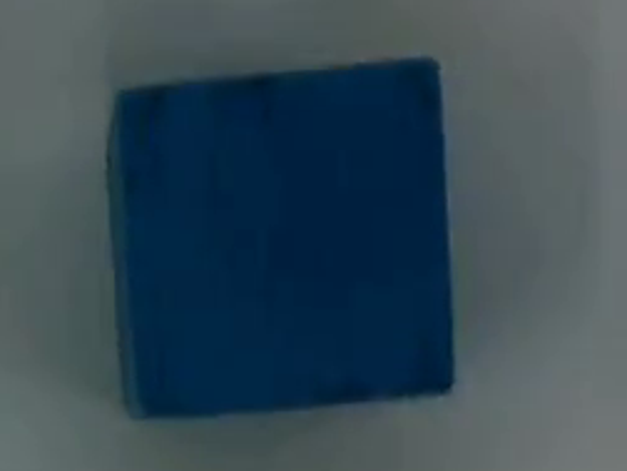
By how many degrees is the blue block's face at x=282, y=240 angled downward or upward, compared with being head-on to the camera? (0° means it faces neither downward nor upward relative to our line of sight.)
8° up
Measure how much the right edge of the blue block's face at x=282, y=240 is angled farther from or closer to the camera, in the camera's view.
7° farther
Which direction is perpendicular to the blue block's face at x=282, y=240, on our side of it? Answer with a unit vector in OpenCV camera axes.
(0.14, -0.13, -0.98)
